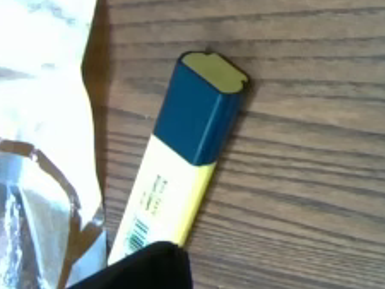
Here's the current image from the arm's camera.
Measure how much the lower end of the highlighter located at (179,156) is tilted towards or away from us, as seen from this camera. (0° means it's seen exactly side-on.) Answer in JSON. {"direction": "away", "degrees": 45}
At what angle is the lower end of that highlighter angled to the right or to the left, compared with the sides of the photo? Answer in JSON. {"direction": "left", "degrees": 21}
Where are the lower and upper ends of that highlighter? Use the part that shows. (135,269) and (219,55)
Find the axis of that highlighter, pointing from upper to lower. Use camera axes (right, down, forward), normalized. [-0.24, 0.71, 0.67]
